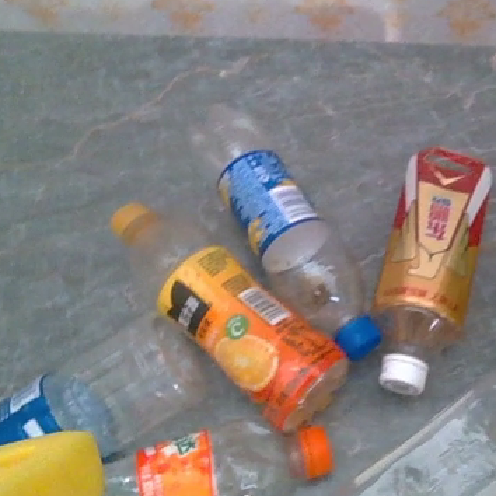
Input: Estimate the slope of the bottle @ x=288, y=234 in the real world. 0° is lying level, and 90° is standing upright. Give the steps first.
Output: Ends: upper x=208, y=108; lower x=365, y=355
Axis, lower to upper (right, down, forward): (-0.46, -0.78, 0.42)
Up: (-0.13, -0.50, -0.86)
Result: 5 degrees
